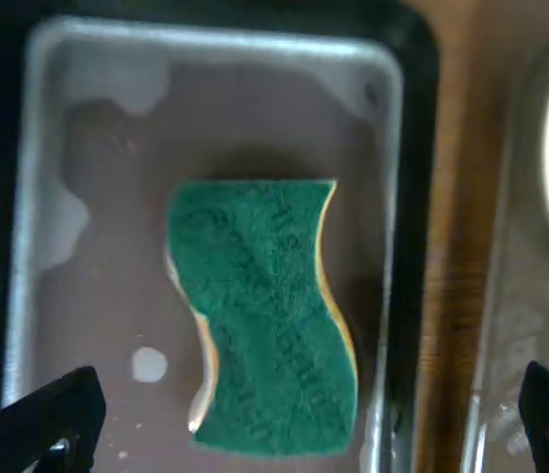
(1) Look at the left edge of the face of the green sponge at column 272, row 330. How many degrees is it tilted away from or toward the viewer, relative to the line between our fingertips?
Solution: 1° away from the viewer.
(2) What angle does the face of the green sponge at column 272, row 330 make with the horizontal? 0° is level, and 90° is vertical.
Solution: 4°.
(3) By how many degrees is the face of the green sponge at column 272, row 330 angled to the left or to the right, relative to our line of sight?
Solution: 7° to the left.
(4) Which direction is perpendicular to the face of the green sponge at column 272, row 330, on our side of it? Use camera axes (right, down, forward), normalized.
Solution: (-0.12, -0.01, -0.99)
